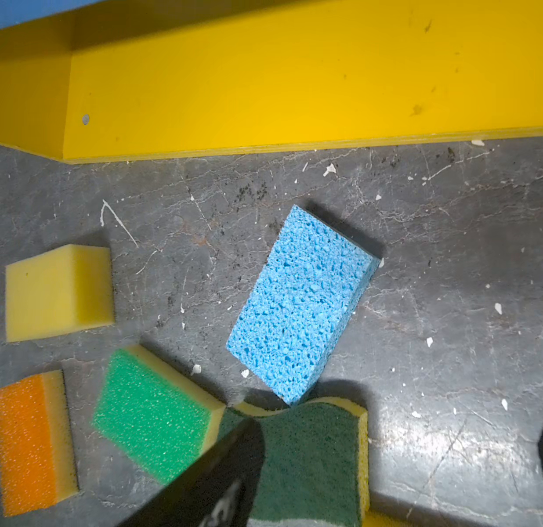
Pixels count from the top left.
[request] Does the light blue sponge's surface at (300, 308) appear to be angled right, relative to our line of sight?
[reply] no
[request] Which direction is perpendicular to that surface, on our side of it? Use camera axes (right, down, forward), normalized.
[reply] (-0.64, -0.04, -0.77)
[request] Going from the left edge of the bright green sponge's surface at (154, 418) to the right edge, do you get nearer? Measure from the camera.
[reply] yes
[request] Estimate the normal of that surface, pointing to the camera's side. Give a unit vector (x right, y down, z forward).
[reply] (-0.62, -0.05, -0.78)
